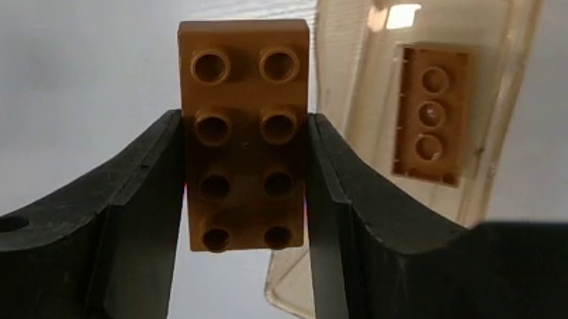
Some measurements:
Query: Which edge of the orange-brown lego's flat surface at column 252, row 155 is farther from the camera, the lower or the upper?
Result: lower
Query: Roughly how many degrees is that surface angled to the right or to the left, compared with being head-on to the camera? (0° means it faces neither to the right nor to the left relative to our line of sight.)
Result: 2 degrees right
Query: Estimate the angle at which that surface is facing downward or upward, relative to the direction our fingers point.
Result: 35 degrees up
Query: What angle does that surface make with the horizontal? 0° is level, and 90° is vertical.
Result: 30 degrees
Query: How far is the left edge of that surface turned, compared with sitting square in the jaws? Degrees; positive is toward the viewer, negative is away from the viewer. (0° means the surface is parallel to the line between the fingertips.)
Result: 4
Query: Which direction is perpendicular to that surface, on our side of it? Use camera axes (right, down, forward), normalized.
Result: (0.08, 0.43, -0.90)
